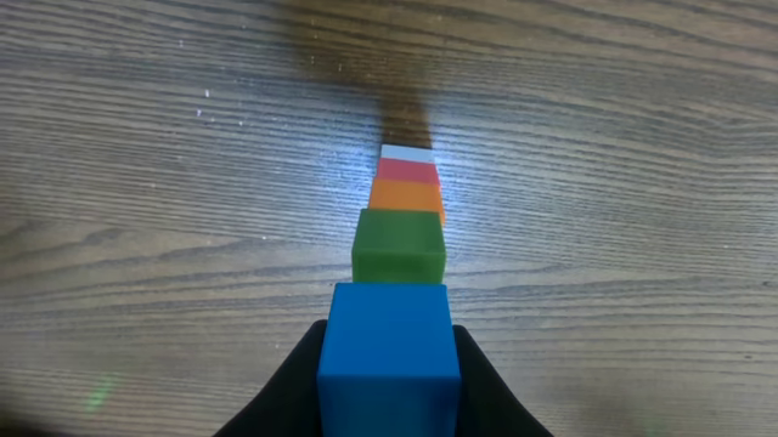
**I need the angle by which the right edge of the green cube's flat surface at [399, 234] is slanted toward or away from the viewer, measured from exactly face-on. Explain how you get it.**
Normal (right, down, forward): x=0.04, y=-0.80, z=-0.60
Result: 5 degrees away from the viewer

